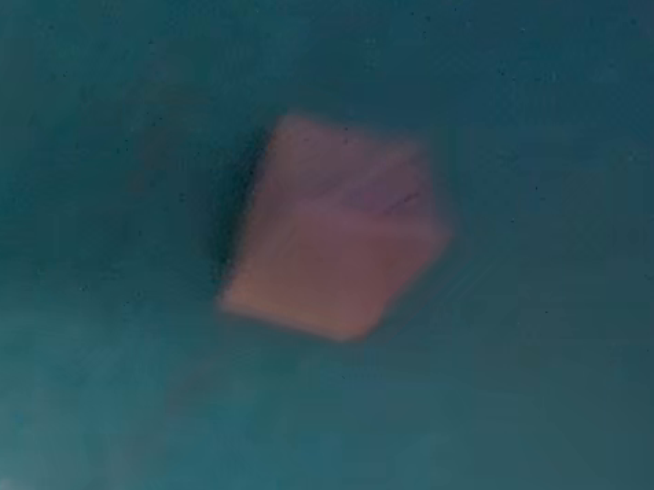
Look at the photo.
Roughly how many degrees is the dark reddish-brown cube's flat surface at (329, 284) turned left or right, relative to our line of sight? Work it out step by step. Normal (right, down, forward): [0.10, 0.65, -0.76]
Result: right by 7 degrees
